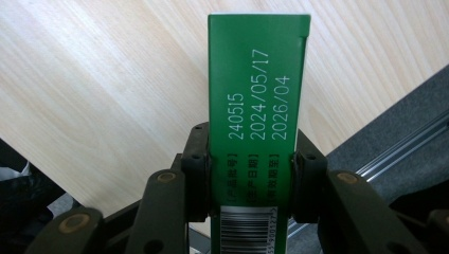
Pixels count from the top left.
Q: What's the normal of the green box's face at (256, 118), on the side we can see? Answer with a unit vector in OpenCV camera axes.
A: [-0.02, 0.28, -0.96]
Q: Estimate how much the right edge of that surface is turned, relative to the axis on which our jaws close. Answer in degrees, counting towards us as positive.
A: 2
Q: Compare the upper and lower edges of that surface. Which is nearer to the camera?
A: upper
